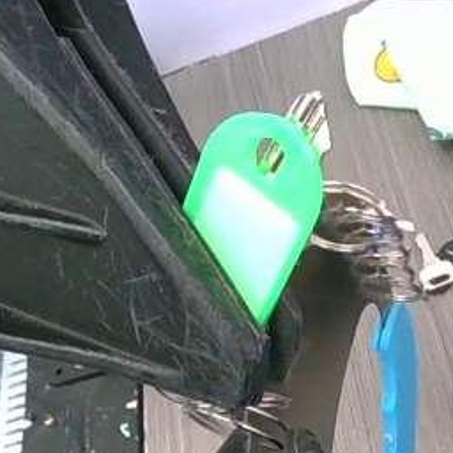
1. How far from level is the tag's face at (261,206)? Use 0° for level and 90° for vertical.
46°
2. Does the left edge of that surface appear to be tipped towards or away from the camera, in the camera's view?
away from the camera
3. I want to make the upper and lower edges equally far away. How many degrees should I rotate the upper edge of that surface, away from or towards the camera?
turn it 8° away from the camera
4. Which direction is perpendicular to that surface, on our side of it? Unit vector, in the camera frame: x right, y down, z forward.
(-0.57, 0.14, -0.81)
